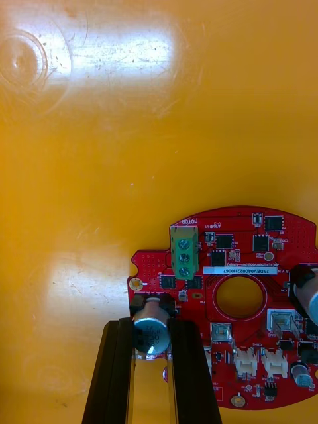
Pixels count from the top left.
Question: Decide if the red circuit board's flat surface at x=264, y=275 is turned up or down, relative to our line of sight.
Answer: down

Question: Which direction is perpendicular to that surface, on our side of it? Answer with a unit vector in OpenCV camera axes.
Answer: (-0.12, 0.20, -0.97)

